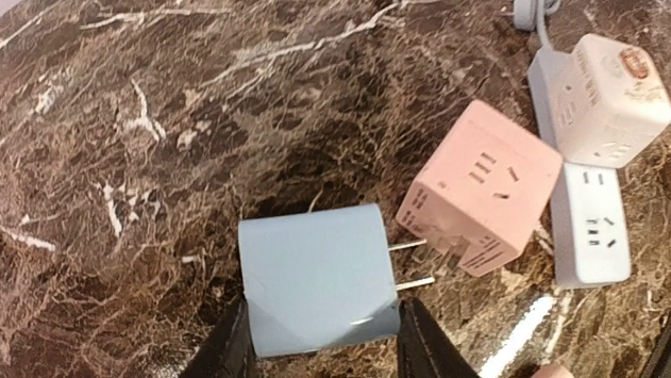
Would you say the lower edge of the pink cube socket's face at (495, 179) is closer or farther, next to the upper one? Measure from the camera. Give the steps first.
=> Normal (right, down, forward): x=0.01, y=-0.38, z=-0.92
Result: Closer
